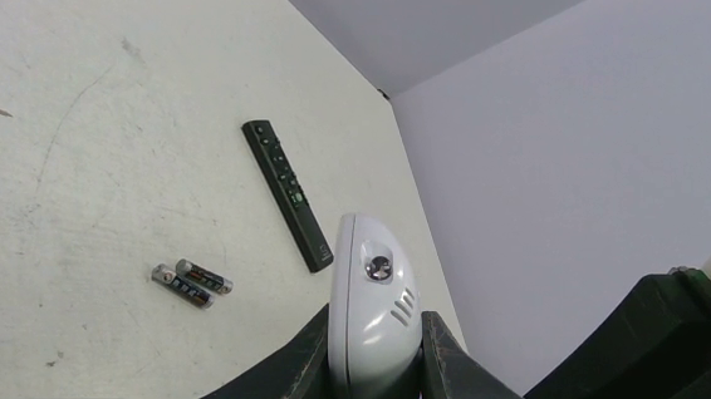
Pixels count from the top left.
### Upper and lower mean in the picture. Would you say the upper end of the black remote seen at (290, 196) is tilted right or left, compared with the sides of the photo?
left

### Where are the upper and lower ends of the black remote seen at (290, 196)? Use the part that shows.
(253, 119) and (325, 267)

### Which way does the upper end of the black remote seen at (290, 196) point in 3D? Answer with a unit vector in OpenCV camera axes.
x=-0.42, y=-0.91, z=-0.03

